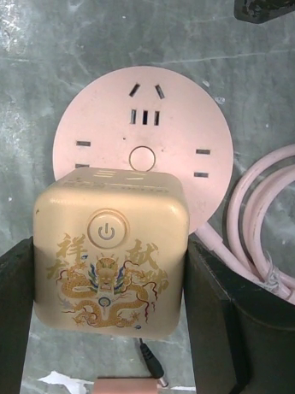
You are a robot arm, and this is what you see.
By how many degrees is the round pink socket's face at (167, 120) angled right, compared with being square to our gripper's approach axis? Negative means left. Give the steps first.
Normal (right, down, forward): (0.04, 0.15, -0.99)
Fingers: (-0.03, -0.75, 0.66)
Result: 0

